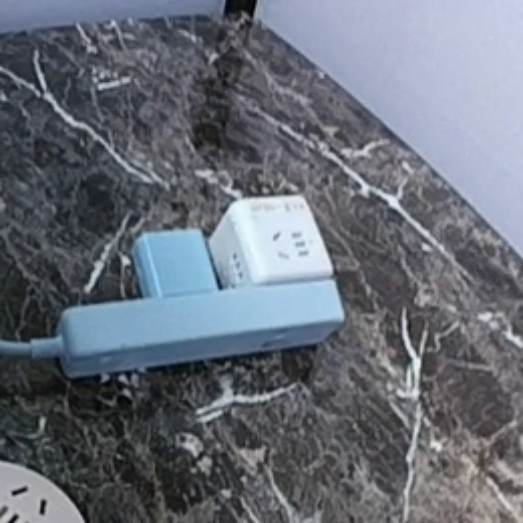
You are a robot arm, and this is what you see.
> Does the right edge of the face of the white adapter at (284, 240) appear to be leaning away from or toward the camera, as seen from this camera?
Away
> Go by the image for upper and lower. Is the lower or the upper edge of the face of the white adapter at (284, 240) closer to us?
Lower
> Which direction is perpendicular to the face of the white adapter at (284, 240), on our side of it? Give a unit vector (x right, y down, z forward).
x=0.35, y=-0.48, z=-0.80
